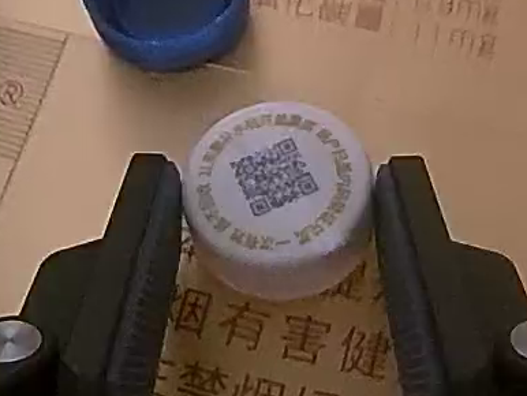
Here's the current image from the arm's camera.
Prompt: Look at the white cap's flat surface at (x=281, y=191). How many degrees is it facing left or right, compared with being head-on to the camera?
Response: Left by 4 deg

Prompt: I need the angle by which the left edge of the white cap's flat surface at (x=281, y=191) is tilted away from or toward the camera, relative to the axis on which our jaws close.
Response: Away by 4 deg

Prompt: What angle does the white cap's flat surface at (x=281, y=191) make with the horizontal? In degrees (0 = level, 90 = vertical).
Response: 3 deg

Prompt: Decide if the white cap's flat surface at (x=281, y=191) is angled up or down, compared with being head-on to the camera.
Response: Up

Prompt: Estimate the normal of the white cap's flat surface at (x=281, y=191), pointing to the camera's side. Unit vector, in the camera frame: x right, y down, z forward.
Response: (-0.08, -0.43, -0.90)

